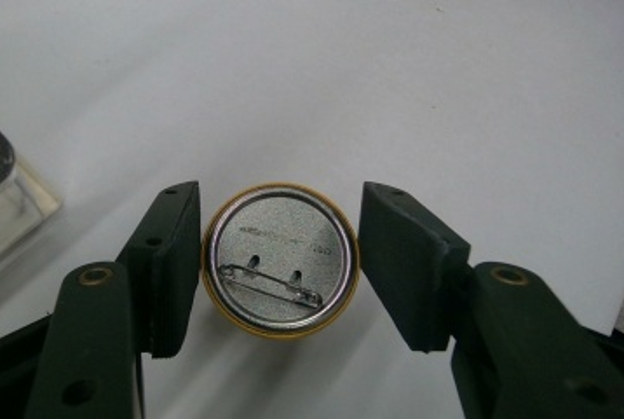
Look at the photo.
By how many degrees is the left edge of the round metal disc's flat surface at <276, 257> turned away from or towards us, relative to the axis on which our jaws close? 0°
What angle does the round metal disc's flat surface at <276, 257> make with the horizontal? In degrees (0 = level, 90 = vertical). 12°
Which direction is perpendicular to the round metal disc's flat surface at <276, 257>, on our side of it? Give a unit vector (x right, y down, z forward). [0.14, -0.24, -0.96]
